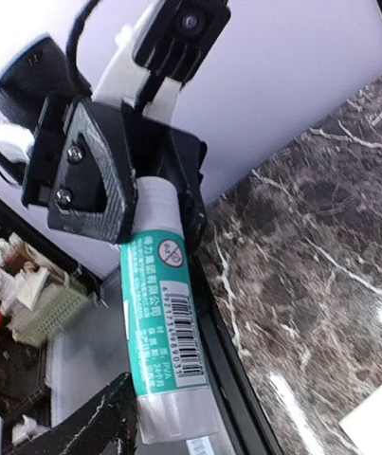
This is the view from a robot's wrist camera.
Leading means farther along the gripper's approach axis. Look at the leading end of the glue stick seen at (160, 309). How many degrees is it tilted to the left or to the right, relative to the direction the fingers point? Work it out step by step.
Ends: upper (152, 177); lower (179, 440)
Axis, lower to upper (right, down, forward): x=-0.10, y=-0.86, z=0.51
Fingers: x=0.20, y=-0.43, z=0.88
Result: To the left by 14 degrees
